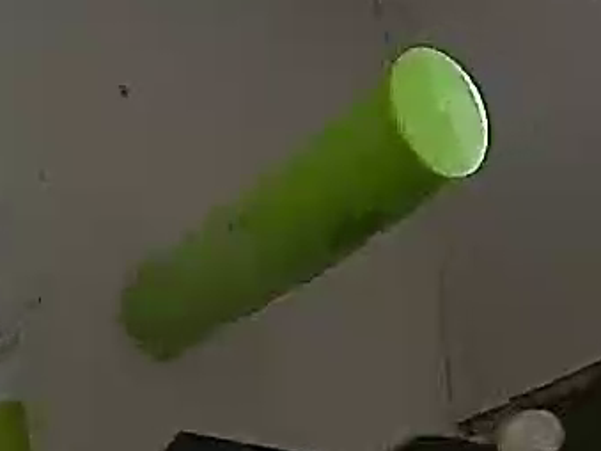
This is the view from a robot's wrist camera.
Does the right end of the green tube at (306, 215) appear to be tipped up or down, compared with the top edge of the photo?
up

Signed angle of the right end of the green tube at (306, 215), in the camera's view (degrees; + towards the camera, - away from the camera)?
51

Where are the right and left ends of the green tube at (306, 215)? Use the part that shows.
(475, 86) and (129, 335)

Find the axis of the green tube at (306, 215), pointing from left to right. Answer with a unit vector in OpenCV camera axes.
(0.55, -0.34, -0.76)

